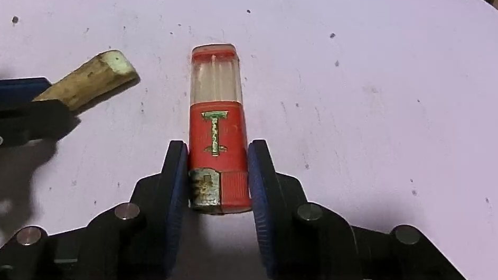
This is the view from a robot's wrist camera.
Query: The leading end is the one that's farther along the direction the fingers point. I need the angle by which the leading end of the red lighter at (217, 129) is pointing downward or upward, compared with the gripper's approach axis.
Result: 31° up
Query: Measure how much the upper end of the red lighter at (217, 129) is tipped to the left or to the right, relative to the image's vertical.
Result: 2° left
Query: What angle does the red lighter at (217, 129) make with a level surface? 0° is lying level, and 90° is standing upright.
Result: 3°
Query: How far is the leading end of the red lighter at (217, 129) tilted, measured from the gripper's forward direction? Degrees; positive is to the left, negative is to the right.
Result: 2
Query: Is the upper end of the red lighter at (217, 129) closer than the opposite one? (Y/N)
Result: N
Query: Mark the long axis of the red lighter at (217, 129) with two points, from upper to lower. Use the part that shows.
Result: (213, 44) and (220, 213)
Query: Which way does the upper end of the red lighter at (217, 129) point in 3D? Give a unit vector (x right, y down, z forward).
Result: [-0.09, -0.86, 0.50]
